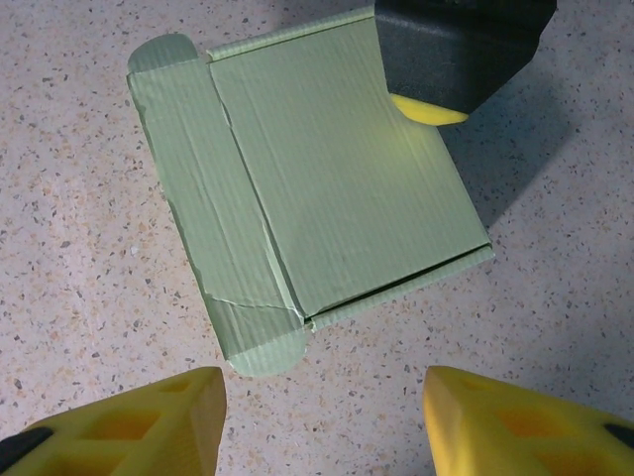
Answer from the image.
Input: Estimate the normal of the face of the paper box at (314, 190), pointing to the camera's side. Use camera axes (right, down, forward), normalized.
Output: [0.13, -0.24, -0.96]
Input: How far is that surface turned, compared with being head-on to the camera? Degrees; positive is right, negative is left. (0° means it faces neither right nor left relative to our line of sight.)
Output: 8
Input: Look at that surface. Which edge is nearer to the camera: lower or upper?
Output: the lower edge
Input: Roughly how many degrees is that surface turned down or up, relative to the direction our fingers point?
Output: up by 39 degrees
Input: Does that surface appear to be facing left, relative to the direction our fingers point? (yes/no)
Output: no
